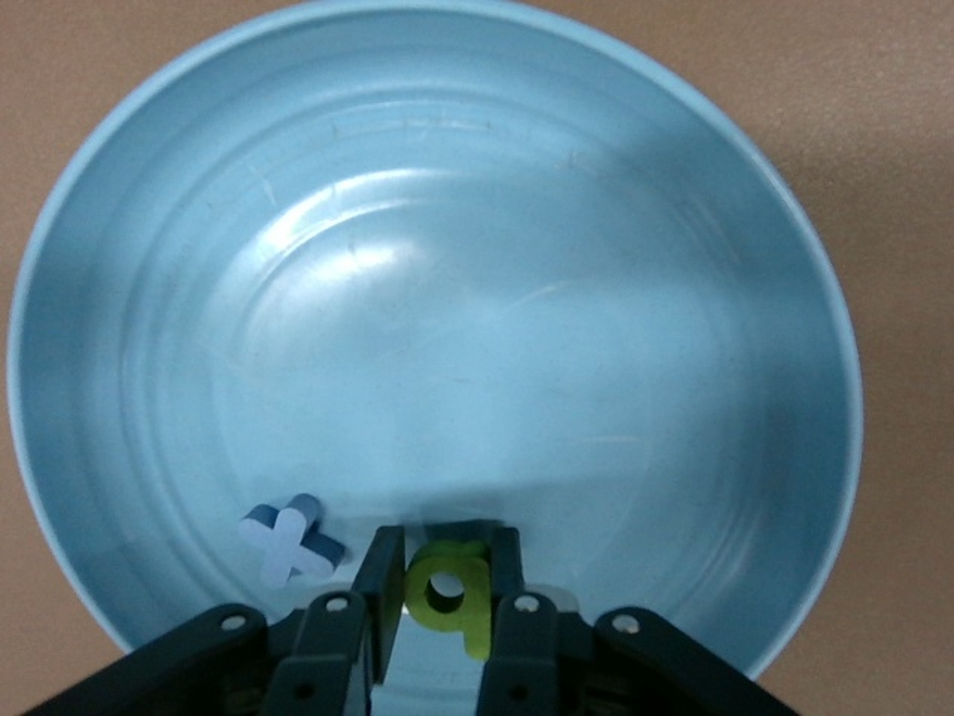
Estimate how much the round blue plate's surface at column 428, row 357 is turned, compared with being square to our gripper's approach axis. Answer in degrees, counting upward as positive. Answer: -10
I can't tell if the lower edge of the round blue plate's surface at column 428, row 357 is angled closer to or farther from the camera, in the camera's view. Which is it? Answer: Farther from the camera.
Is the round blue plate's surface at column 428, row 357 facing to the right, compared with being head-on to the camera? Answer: No.
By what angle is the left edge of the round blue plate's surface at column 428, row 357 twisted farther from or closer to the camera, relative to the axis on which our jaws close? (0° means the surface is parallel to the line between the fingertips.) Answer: 5 degrees farther from the camera.
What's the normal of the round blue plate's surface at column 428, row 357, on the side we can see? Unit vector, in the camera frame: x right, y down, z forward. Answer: (-0.09, 0.25, -0.96)
